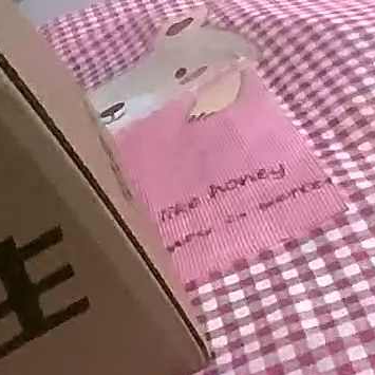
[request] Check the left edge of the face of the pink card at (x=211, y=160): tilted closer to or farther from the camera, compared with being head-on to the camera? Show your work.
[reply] Normal (right, down, forward): [-0.45, -0.77, -0.46]
Result: farther from the camera
